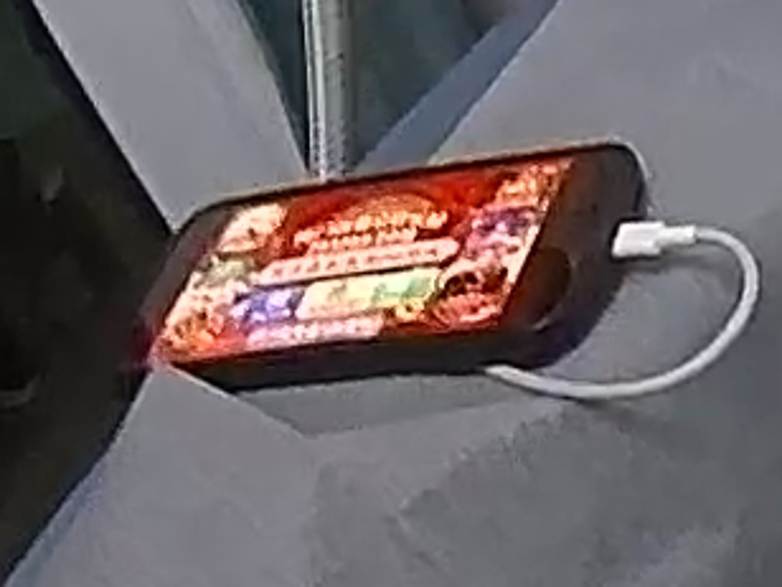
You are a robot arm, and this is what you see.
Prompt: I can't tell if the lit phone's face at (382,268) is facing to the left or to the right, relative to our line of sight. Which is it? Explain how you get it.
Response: Normal (right, down, forward): [-0.41, -0.74, -0.54]
Result: left

